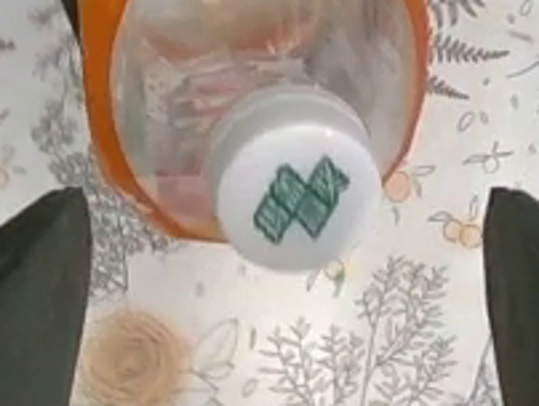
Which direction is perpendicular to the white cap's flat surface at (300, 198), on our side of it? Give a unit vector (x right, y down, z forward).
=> (0.07, 0.45, -0.89)
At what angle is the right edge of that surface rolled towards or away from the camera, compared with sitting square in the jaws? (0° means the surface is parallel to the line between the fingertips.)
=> away from the camera by 6 degrees
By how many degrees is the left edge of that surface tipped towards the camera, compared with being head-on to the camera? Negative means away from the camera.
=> 6
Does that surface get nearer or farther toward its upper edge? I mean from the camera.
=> nearer
